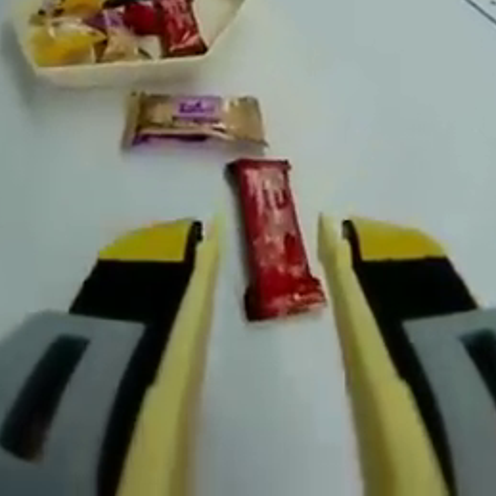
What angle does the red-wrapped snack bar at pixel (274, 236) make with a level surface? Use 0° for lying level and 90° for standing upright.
2°
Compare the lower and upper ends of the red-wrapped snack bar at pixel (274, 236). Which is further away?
upper
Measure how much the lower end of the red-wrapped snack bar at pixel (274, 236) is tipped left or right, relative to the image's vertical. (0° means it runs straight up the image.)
right by 11°
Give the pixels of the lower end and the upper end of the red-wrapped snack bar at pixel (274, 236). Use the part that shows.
(289, 315) and (259, 155)
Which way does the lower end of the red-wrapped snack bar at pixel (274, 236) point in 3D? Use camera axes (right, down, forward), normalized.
[0.13, 0.93, -0.35]
